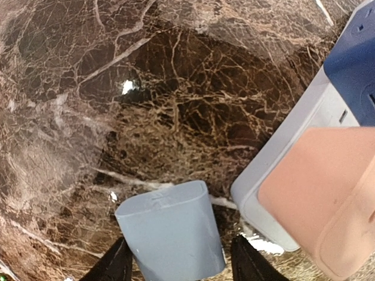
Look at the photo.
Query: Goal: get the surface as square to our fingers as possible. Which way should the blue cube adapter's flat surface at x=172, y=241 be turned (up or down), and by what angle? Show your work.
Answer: Normal (right, down, forward): (-0.01, 0.03, -1.00)
Fingers: (-0.03, -0.41, 0.91)
Result: Turn it 23 degrees down
